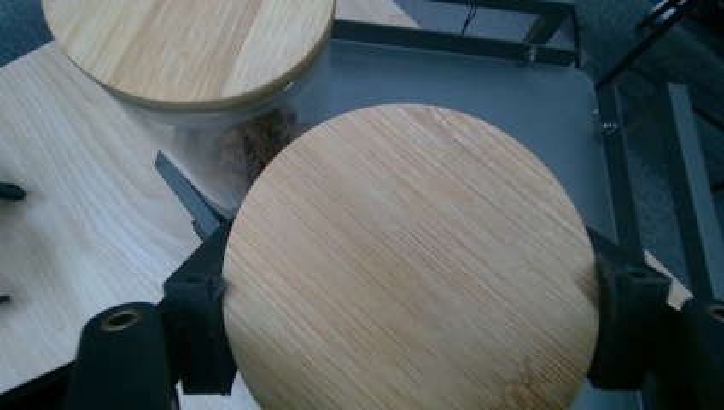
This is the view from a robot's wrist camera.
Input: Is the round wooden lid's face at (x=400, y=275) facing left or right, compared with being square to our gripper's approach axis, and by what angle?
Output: 0 degrees
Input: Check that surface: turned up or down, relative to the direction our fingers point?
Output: Up
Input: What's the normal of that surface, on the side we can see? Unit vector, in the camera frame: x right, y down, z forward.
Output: (0.00, -0.15, -0.99)
